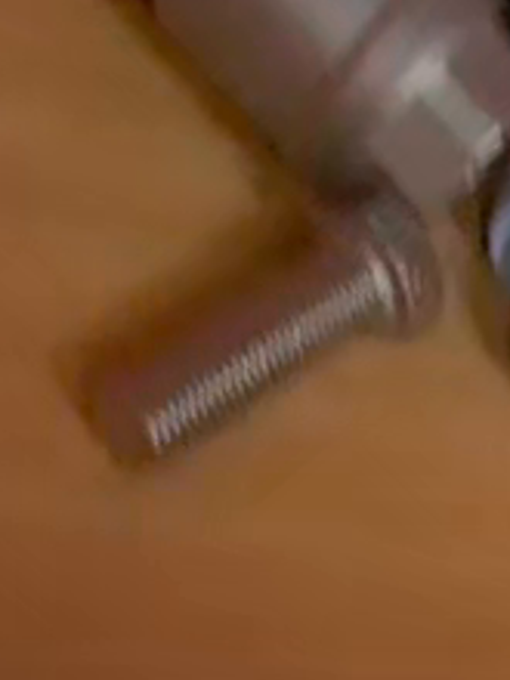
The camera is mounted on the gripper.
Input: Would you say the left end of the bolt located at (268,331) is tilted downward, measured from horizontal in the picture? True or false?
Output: true
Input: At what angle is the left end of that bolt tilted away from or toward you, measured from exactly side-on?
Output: toward by 33°
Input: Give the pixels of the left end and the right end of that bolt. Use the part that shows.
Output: (98,430) and (433,236)
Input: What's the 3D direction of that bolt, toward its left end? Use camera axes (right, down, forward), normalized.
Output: [-0.73, 0.44, -0.53]
